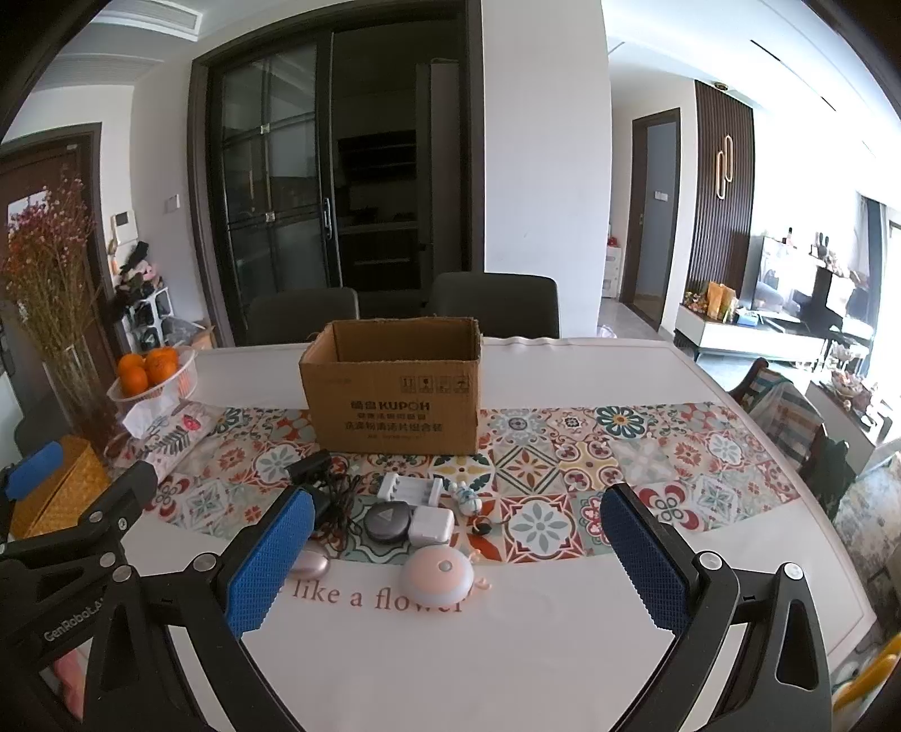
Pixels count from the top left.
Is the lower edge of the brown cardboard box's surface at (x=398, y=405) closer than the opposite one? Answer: No
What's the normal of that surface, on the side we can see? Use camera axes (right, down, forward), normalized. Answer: (-0.04, 0.50, -0.87)
